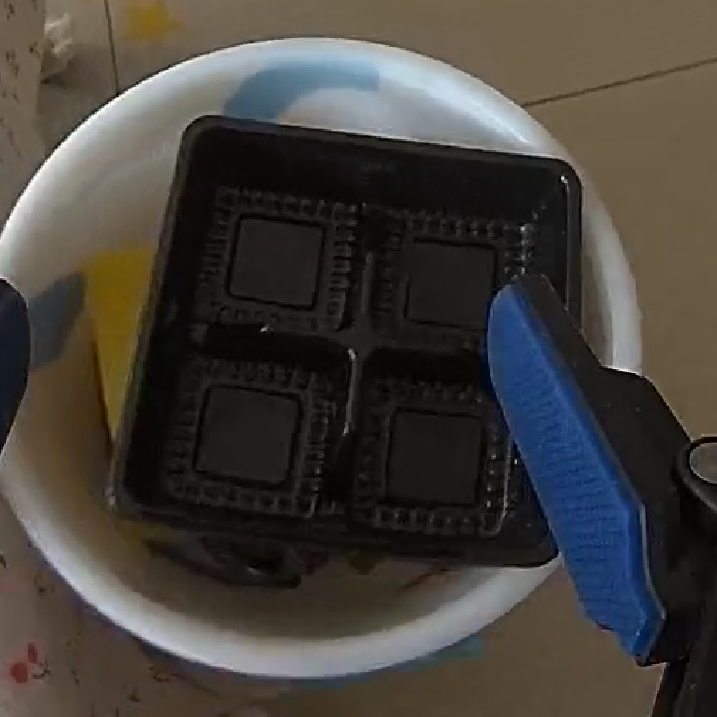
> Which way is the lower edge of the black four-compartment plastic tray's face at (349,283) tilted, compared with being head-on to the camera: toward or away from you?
Toward me.
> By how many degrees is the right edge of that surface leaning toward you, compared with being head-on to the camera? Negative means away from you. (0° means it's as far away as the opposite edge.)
-5
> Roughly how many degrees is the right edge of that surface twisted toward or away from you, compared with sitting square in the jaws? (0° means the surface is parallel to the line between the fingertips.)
Toward me by 1°.
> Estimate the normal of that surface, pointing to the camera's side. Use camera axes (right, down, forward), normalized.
[0.10, -0.19, -0.98]
